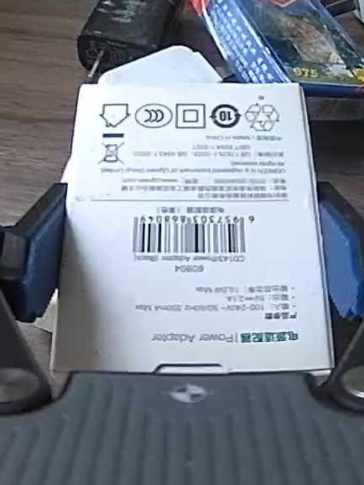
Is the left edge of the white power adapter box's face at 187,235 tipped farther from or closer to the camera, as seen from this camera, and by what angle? 0 degrees.
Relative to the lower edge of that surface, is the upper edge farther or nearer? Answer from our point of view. Farther.
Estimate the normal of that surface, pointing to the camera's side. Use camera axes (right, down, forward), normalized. (-0.01, -0.36, -0.93)
